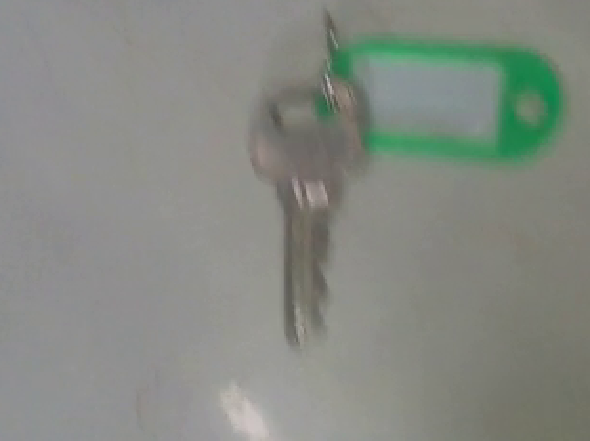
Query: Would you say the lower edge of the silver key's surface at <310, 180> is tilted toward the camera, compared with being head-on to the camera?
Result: Yes
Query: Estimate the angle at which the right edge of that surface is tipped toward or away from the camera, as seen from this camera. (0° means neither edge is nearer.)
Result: Toward the camera by 19°
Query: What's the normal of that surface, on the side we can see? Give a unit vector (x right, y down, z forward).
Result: [-0.35, -0.12, -0.93]
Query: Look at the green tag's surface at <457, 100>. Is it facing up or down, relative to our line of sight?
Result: Up
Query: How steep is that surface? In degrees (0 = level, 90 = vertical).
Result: 1°
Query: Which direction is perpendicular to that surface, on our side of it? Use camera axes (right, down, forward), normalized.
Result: [-0.34, -0.11, -0.94]
